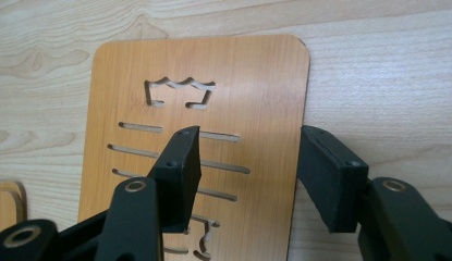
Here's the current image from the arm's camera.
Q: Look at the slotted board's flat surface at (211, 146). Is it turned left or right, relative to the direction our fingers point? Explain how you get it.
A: Normal (right, down, forward): [-0.39, -0.02, -0.92]
Fingers: [0.01, -0.31, 0.95]
Result: left
